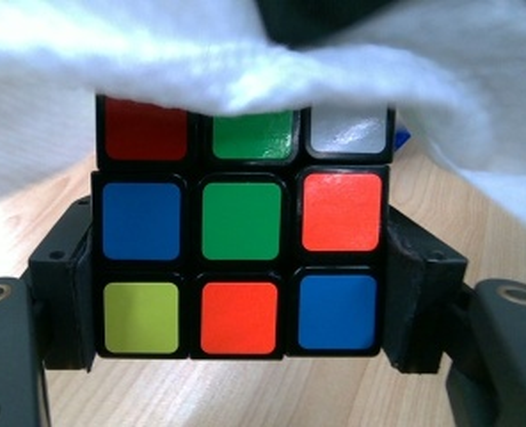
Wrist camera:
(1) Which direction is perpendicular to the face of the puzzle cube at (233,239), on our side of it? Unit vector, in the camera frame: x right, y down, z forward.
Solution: (0.16, 0.11, -0.98)
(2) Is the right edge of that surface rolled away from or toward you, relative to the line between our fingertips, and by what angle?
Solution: 2° toward me.
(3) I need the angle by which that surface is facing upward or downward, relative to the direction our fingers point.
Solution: 11° upward.
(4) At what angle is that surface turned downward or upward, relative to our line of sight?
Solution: 10° downward.
